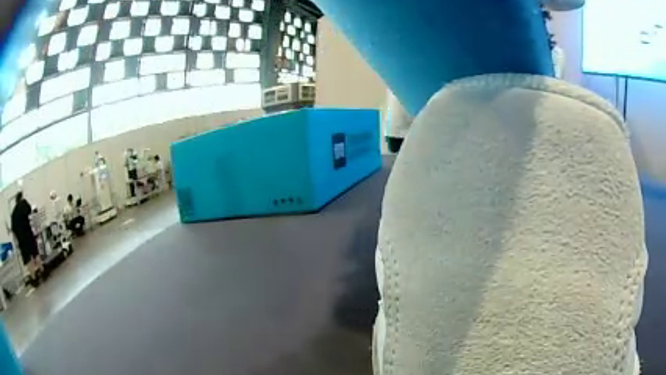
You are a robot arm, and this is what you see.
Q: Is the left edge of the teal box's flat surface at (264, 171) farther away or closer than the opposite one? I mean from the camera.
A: Farther away.
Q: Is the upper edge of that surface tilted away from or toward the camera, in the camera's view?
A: Toward.
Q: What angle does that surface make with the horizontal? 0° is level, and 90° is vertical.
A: 88°.
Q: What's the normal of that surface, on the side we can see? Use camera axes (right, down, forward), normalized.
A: x=-0.37, y=0.24, z=-0.90
